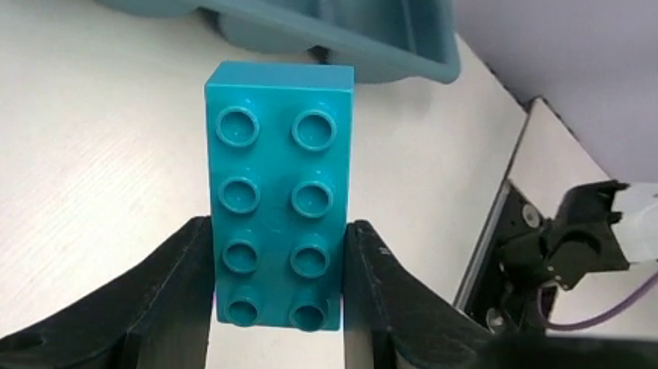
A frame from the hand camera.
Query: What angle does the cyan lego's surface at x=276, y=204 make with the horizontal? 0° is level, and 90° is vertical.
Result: 59°.
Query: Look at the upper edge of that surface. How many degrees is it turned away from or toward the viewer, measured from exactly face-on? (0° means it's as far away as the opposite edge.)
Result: Toward the viewer by 28°.
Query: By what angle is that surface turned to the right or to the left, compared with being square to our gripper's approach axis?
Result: To the left by 3°.
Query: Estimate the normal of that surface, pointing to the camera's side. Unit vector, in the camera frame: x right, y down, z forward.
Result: [-0.01, 0.44, -0.90]
